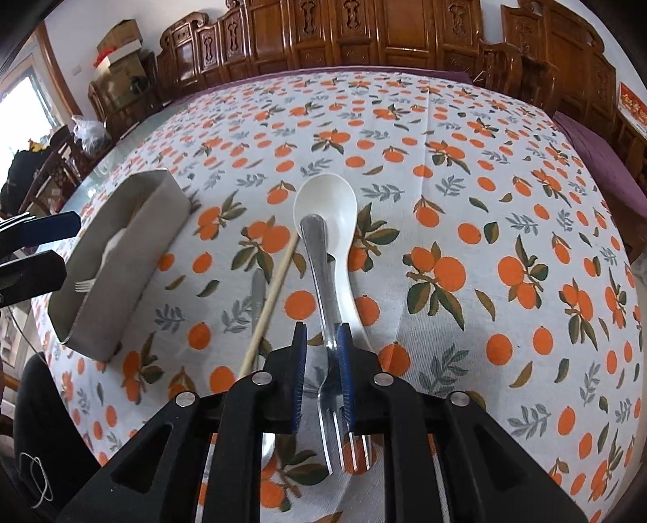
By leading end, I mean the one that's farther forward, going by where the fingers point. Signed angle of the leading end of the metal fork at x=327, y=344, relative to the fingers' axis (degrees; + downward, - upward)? -49
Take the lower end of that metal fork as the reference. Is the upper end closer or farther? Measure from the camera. farther
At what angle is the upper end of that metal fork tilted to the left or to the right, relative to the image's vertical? left by 5°
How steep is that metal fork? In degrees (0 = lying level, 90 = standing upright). 6°
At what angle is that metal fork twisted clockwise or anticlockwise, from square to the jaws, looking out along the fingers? anticlockwise by 6°
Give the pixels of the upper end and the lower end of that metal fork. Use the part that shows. x=317, y=213 and x=338, y=473
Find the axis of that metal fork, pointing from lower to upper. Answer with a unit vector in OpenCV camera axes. (-0.07, -0.88, 0.47)
